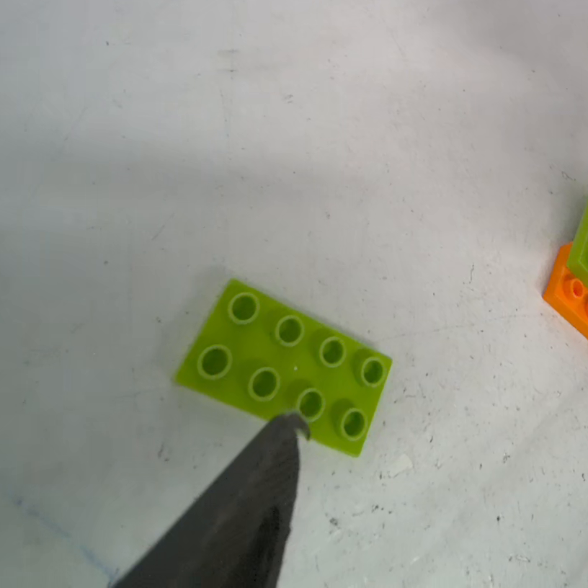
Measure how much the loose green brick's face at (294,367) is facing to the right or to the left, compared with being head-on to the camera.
Right by 17 degrees.
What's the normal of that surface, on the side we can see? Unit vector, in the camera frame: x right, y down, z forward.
[0.28, -0.15, -0.95]
